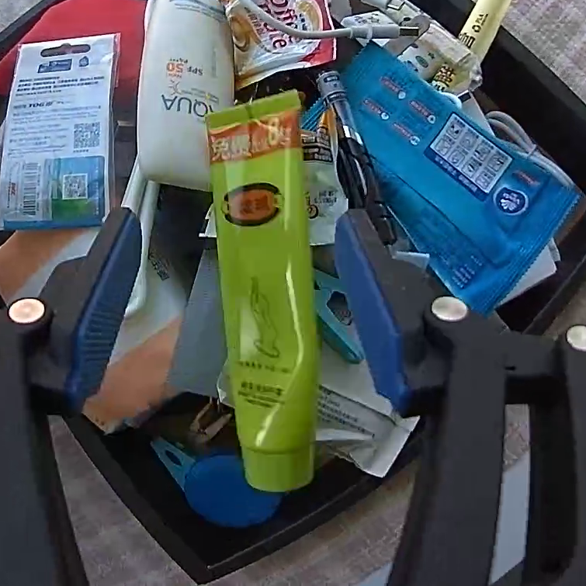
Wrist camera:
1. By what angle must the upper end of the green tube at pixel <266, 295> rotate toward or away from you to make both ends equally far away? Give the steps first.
Ends: upper <245, 95>; lower <285, 491>
Axis, lower to upper (right, down, forward): x=-0.11, y=-0.99, z=0.03
Result: turn it 2 degrees toward me
